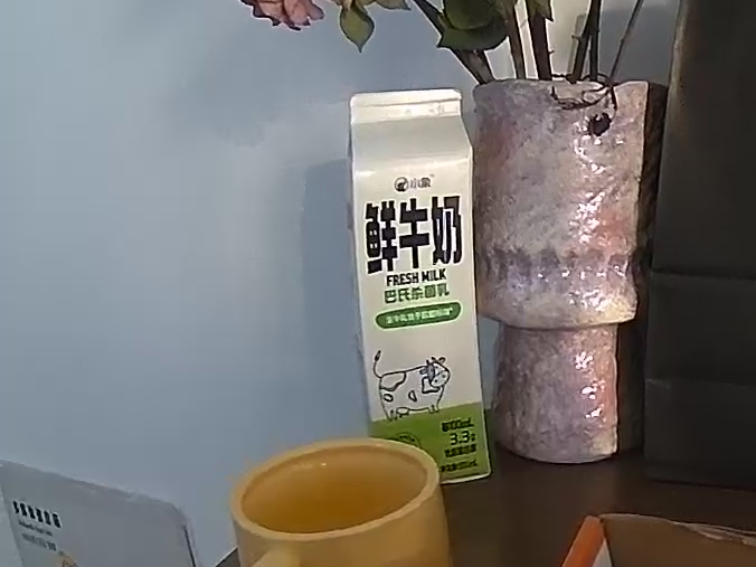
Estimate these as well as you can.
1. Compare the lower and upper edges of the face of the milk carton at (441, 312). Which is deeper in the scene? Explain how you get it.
Normal (right, down, forward): (0.11, 0.16, -0.98)
Result: The lower edge.
